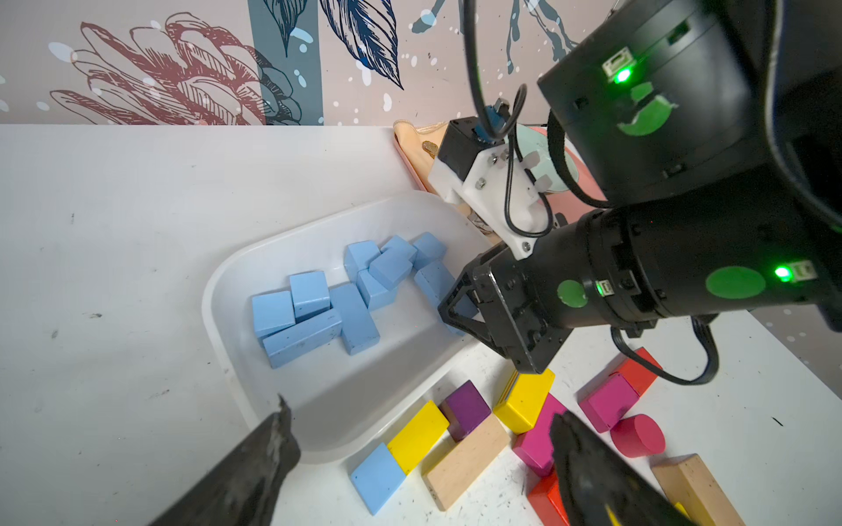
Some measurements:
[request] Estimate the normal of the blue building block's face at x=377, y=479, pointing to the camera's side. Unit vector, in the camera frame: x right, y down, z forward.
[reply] (0.26, -0.61, -0.75)
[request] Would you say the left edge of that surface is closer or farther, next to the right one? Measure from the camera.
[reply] closer
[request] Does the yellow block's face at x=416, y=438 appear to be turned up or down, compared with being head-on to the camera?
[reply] up
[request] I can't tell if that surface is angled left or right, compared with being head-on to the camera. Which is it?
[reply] right
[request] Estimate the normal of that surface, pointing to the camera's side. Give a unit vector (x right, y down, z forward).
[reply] (0.25, -0.59, -0.77)
